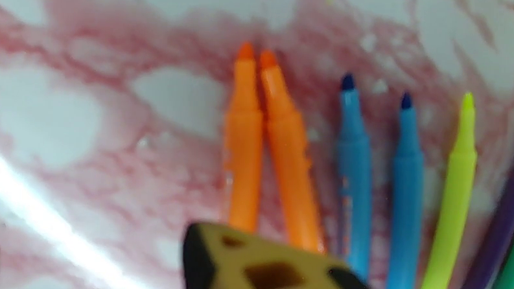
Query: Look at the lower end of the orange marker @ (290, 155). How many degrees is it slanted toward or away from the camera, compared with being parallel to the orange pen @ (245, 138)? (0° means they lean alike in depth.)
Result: away by 4°
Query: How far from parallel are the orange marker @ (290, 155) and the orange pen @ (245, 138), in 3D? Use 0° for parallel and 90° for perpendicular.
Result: 13°
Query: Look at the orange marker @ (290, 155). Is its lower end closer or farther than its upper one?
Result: farther
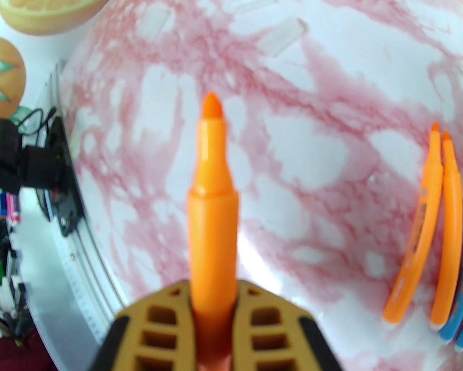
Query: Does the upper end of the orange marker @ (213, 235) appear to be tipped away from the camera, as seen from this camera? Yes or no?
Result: no
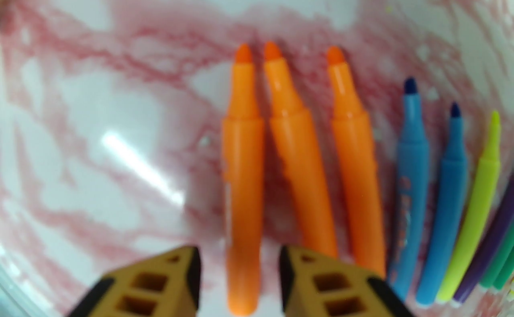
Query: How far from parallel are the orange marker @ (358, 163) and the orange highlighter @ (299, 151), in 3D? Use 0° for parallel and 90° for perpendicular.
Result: 4°
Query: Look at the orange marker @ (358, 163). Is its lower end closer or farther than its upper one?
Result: farther
